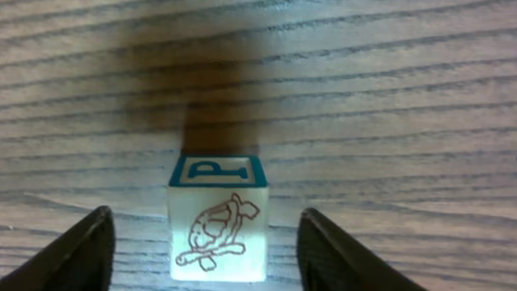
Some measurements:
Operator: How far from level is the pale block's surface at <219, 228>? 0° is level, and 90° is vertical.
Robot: 3°
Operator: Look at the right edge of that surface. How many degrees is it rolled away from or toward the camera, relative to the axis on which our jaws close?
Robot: 2° toward the camera
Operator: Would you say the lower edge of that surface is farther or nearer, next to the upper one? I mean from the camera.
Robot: Farther
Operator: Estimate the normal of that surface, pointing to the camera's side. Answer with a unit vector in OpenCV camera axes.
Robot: x=0.11, y=0.34, z=-0.94
